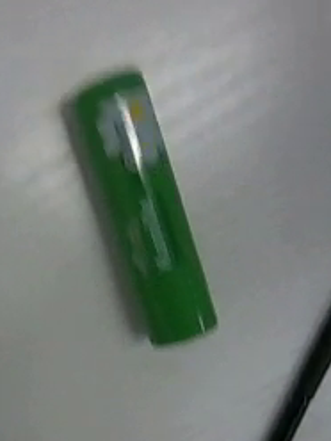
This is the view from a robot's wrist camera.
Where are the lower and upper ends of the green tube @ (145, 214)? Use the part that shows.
(189, 338) and (97, 80)
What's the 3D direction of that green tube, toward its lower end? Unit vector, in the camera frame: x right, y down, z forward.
(0.35, 0.93, 0.12)
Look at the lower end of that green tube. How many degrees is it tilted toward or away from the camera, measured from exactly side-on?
6 degrees away
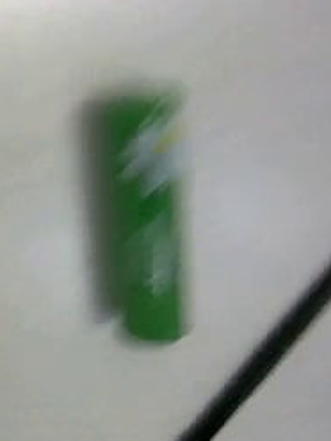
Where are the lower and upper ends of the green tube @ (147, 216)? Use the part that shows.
(153, 340) and (140, 91)
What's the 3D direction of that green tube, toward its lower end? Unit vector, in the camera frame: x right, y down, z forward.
(0.04, 0.91, 0.40)
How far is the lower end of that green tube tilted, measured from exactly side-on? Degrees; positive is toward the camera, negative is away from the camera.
-24
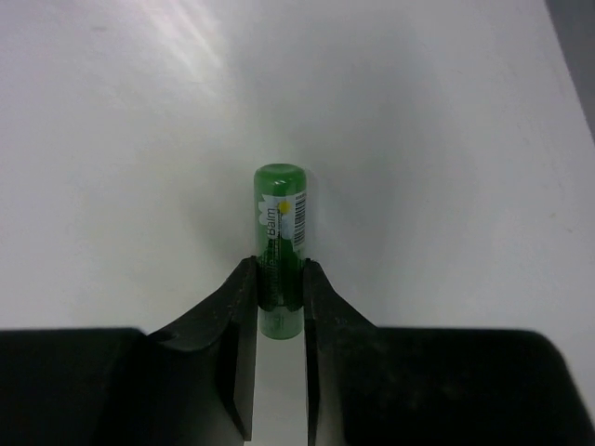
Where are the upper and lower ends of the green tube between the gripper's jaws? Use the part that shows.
(279, 163) and (280, 338)
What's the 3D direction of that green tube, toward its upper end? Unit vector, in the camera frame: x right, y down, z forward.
(0.02, -0.92, -0.40)
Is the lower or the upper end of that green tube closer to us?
upper
